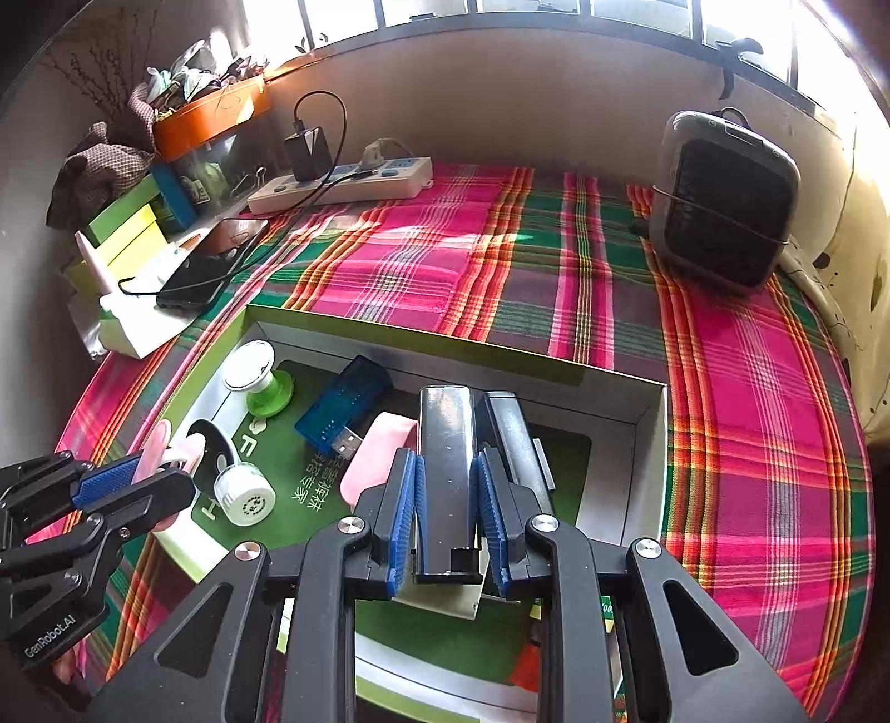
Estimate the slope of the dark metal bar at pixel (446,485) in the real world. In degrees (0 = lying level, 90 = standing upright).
4°
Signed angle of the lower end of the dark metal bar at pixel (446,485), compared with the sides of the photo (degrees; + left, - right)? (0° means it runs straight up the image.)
3
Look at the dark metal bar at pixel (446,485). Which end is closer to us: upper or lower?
Lower
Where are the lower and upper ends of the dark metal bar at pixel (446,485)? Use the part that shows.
(441,583) and (450,385)
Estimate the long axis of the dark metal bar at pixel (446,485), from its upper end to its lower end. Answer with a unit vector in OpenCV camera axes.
(-0.04, 0.73, -0.68)
